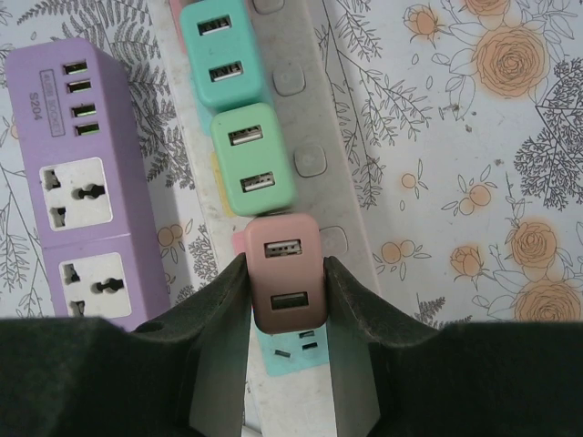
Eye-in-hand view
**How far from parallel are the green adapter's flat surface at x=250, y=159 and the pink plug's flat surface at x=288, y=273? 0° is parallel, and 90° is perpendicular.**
6 deg

